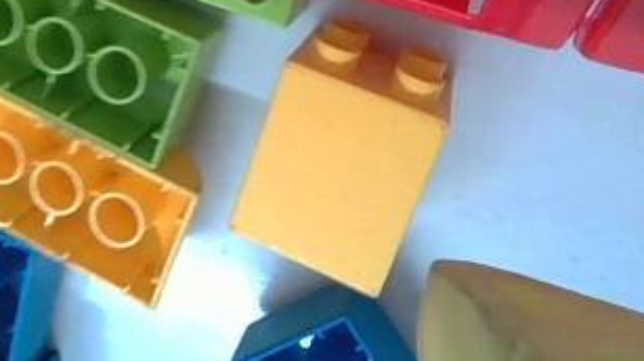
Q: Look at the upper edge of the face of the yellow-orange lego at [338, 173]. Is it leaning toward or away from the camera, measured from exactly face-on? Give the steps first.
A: Normal (right, down, forward): [-0.17, 0.35, -0.92]
Result: toward
